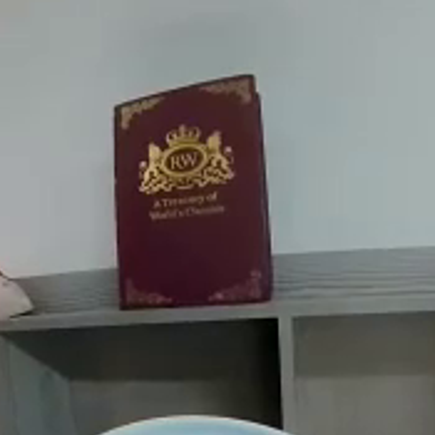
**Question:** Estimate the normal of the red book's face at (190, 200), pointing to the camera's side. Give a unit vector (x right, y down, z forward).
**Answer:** (-0.31, -0.19, -0.93)

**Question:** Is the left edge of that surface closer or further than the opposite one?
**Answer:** Further

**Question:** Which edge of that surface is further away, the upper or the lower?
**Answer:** Upper

